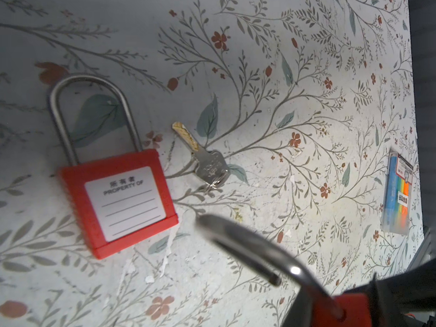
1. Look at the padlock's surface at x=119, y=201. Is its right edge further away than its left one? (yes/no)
Yes
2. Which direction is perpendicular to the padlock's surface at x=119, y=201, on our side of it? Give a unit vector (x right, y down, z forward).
(0.44, 0.02, -0.90)
